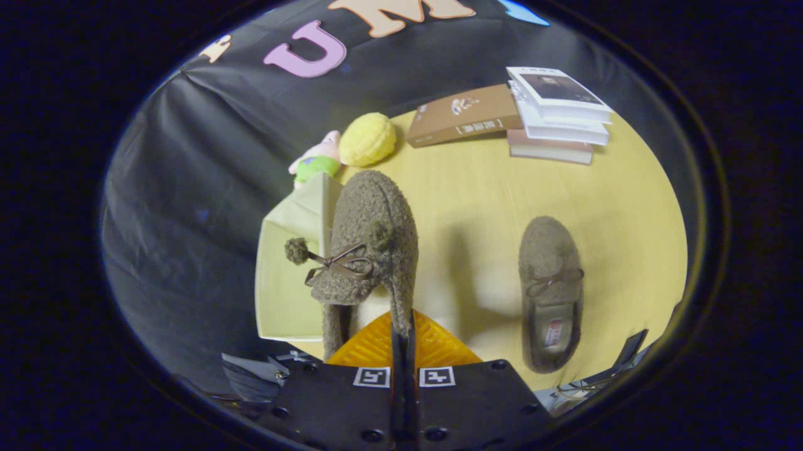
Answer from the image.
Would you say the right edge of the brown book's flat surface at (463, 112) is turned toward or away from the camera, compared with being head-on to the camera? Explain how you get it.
Normal (right, down, forward): (-0.62, -0.39, -0.69)
Result: Toward the camera.
